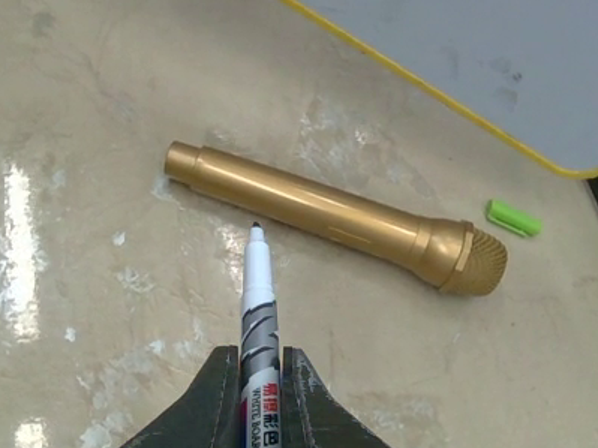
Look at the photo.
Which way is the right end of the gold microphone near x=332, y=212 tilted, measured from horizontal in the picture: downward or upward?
downward
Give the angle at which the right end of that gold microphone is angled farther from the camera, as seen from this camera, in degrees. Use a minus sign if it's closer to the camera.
0
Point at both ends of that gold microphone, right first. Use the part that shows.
x=503, y=273 and x=167, y=153
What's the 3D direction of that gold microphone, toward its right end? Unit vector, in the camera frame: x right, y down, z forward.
[0.94, 0.34, -0.04]
